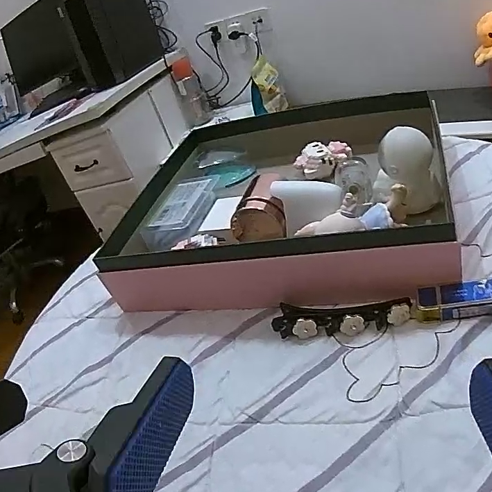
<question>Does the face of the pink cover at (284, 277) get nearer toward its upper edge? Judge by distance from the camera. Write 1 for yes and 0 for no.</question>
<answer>1</answer>
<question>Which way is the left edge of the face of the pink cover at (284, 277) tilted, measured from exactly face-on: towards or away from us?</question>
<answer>Away</answer>
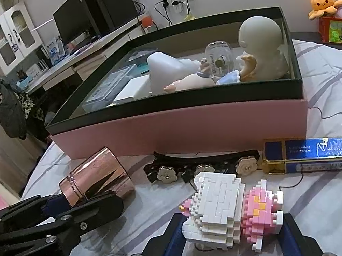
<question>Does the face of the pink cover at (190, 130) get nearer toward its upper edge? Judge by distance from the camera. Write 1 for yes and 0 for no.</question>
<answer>1</answer>
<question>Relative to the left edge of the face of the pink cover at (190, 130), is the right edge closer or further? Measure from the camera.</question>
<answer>Closer</answer>
